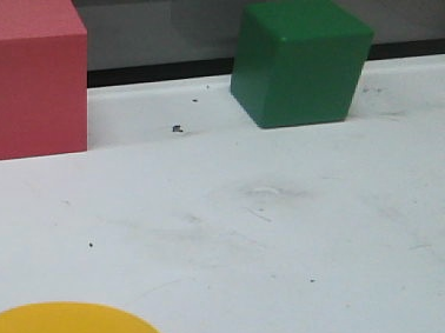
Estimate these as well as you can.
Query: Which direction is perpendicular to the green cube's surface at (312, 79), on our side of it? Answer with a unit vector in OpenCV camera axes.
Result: [0.30, 0.54, -0.79]
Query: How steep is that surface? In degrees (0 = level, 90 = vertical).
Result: 90°
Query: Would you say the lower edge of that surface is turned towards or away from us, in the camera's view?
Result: Away
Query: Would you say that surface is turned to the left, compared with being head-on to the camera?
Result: Nope
